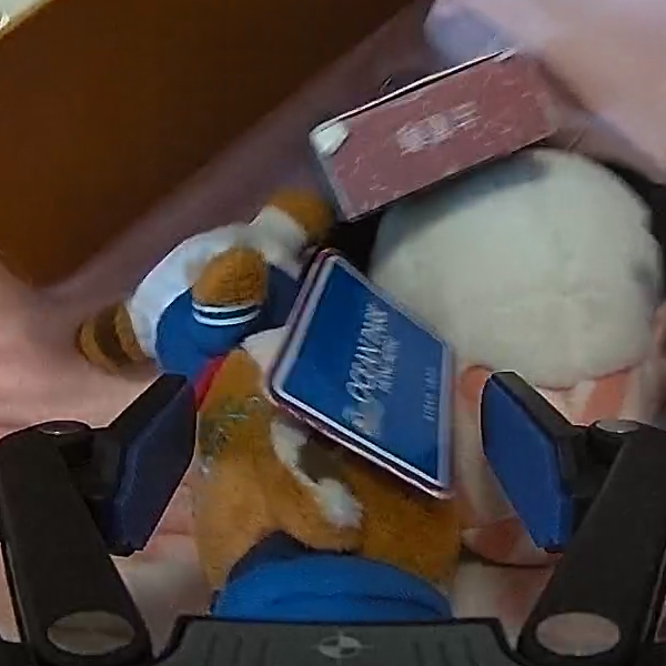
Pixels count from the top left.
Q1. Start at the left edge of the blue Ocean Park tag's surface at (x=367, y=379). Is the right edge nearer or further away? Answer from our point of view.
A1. further away

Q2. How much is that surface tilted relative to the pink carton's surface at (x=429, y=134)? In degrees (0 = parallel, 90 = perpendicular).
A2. 63°

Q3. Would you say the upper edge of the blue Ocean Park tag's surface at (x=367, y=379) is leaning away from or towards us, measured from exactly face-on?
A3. away

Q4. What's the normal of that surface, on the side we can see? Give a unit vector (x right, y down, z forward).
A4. [0.51, -0.67, -0.53]

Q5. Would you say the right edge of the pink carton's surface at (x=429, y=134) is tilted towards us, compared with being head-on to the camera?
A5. no

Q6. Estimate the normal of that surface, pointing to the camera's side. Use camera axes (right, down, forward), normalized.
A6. [0.09, 0.17, -0.98]

